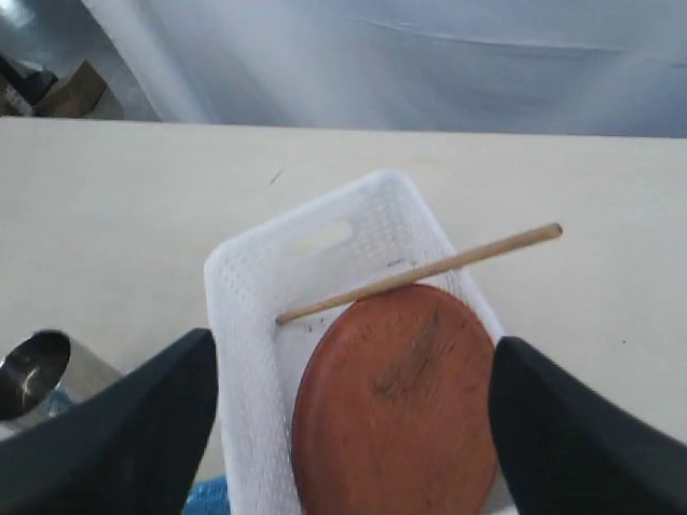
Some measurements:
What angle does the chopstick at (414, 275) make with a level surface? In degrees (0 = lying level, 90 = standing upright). 30°
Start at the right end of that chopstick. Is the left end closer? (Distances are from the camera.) no
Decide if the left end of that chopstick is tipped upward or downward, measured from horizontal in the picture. down
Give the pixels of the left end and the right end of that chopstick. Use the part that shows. (276, 321) and (561, 227)
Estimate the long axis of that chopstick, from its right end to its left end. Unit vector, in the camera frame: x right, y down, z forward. [-0.65, 0.27, 0.71]
